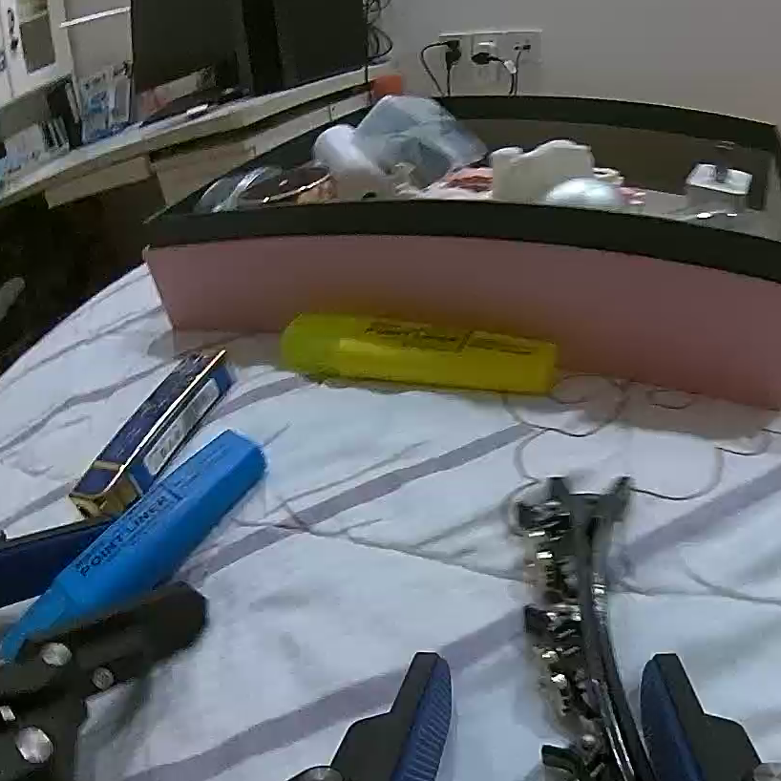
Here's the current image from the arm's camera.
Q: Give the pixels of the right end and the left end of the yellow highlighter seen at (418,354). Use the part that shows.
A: (555,376) and (281,339)
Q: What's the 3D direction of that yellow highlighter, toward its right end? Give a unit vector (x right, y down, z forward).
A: [0.90, 0.15, -0.41]
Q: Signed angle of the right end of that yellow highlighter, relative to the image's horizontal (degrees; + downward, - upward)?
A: 8
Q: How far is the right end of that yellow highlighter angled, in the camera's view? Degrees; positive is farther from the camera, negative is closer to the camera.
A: -23
